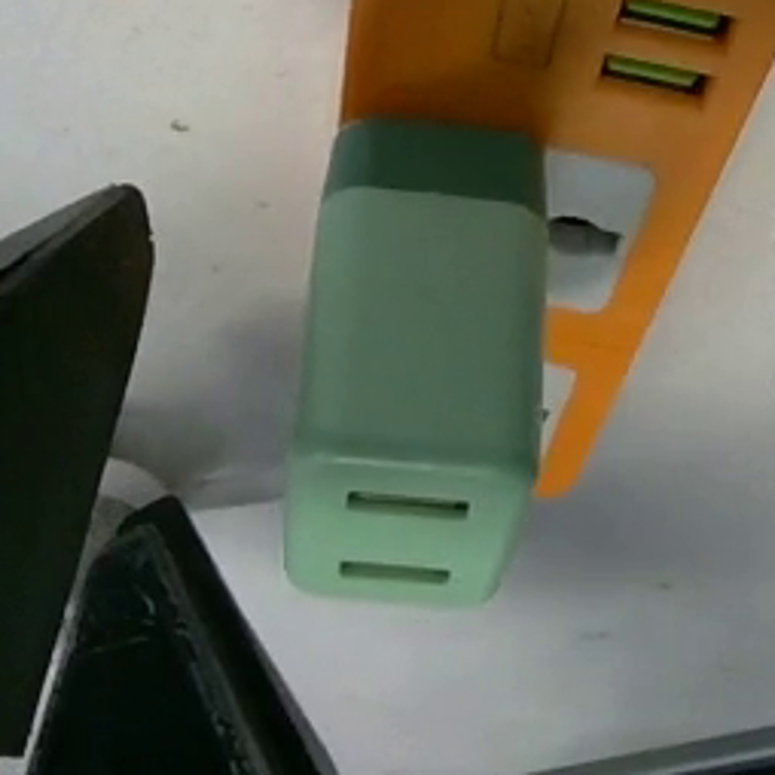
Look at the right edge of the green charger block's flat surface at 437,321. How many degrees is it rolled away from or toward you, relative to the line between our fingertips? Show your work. Normal (right, down, forward): (-0.01, -0.17, -0.99)
Line between the fingertips: (0.99, 0.02, -0.11)
Result: Away by 5°
